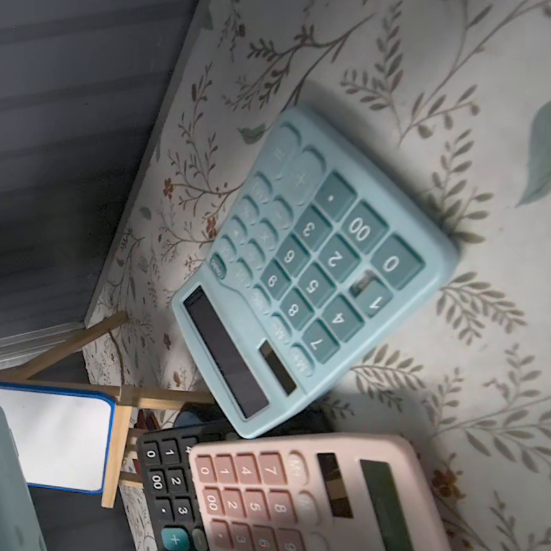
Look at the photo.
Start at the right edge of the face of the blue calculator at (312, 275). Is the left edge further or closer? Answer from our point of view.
Further

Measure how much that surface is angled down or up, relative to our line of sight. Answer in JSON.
{"direction": "down", "degrees": 5}

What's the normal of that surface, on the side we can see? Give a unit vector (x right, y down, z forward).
[-0.73, 0.06, -0.68]

